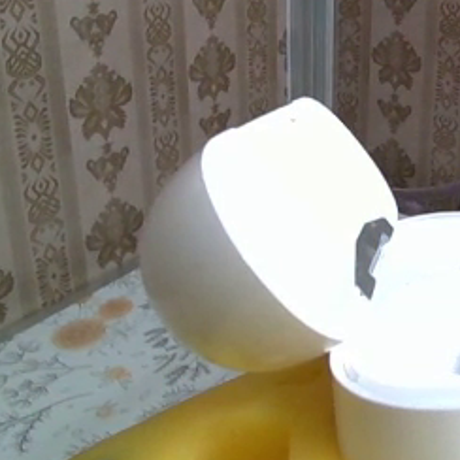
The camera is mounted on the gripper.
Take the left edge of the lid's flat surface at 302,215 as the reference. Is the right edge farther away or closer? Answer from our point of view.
Farther away
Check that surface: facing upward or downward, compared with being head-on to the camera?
Up
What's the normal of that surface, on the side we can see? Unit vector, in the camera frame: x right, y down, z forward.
[0.52, -0.50, -0.69]
